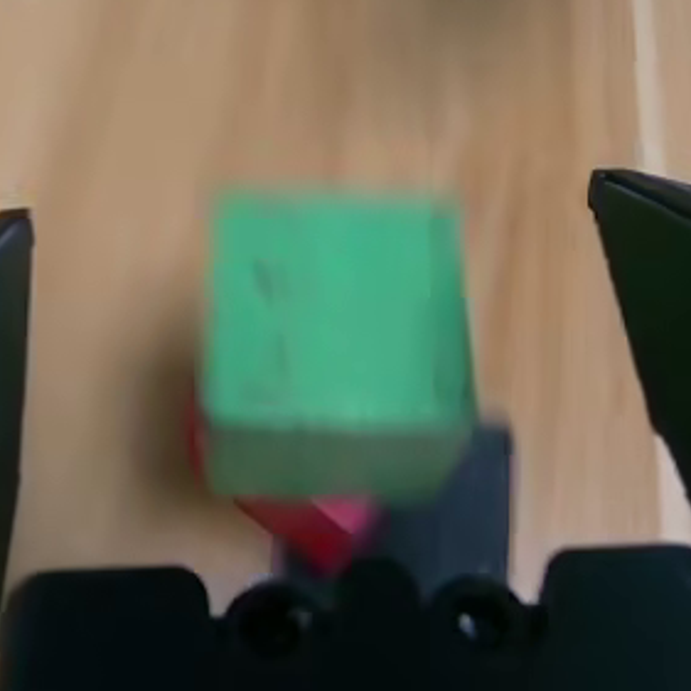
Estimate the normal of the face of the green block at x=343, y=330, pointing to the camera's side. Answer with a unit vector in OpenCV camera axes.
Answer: [0.14, -0.38, -0.92]
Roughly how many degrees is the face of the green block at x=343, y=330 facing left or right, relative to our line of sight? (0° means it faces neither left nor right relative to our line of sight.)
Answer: right by 9°
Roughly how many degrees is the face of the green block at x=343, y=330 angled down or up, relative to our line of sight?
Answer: up by 23°
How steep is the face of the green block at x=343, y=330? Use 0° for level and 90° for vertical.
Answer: 0°
